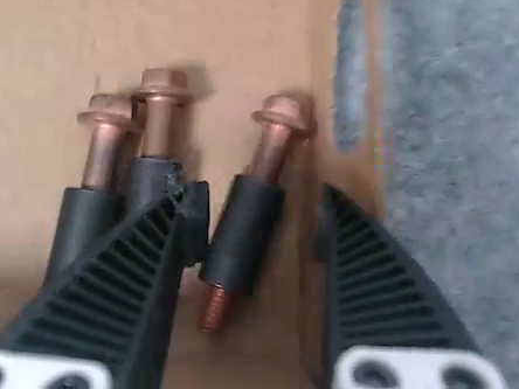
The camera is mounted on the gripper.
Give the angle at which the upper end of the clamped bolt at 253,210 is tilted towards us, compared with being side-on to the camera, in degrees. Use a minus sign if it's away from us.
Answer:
-7
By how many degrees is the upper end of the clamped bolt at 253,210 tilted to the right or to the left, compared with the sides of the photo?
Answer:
19° to the right
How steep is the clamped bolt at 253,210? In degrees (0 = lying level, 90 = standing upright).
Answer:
2°
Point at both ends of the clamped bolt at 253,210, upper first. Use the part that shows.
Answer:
292,97 and 209,333
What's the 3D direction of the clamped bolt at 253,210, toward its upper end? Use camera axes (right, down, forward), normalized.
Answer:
(0.33, -0.93, 0.14)
